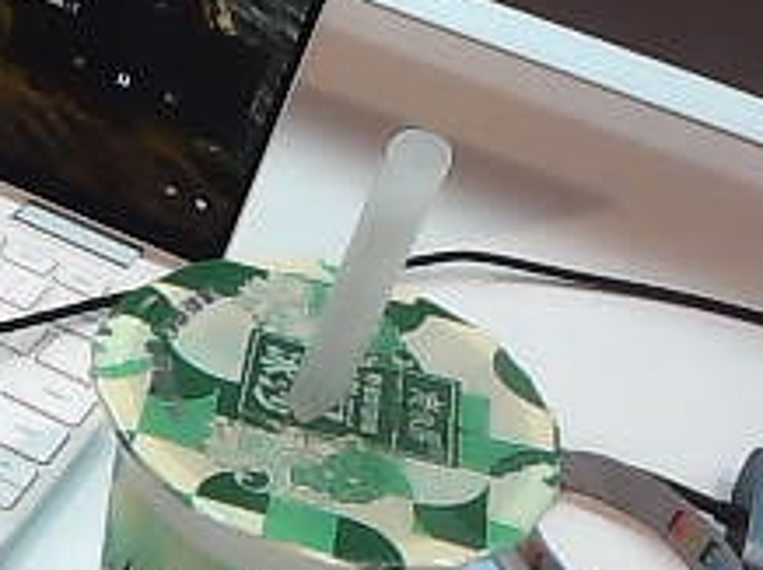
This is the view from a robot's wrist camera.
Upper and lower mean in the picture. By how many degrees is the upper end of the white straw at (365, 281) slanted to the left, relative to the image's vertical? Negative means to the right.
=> -23
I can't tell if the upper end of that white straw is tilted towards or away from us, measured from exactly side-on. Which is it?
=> Towards
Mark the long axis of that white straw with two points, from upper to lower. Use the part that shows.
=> (429, 132) and (304, 424)
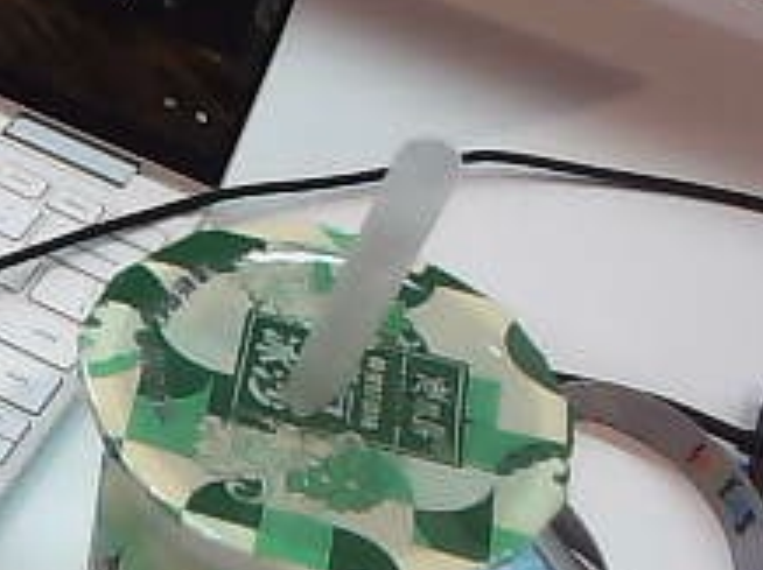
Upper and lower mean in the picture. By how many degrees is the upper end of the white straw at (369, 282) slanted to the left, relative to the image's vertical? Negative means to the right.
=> -28
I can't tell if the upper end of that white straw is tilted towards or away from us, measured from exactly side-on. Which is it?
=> Towards
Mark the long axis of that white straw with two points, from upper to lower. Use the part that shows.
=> (443, 143) and (298, 415)
